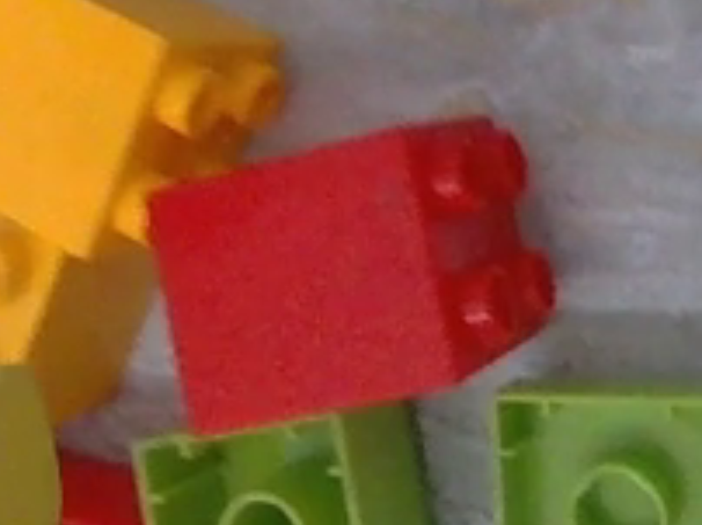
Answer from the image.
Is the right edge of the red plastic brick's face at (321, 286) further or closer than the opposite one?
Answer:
Closer.
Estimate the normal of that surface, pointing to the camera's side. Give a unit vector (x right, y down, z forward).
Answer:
[-0.44, 0.15, -0.89]
